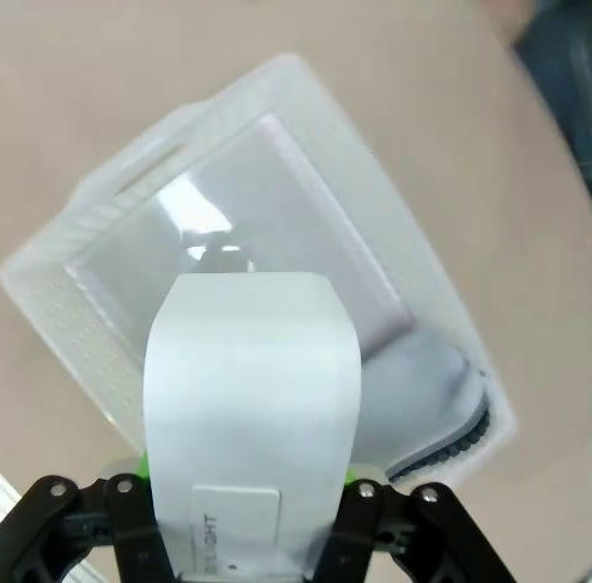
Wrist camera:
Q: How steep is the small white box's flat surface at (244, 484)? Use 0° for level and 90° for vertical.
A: 8 deg
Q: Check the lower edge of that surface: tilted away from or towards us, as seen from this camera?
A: away
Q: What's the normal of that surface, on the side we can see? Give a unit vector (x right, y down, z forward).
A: x=0.09, y=0.21, z=-0.97
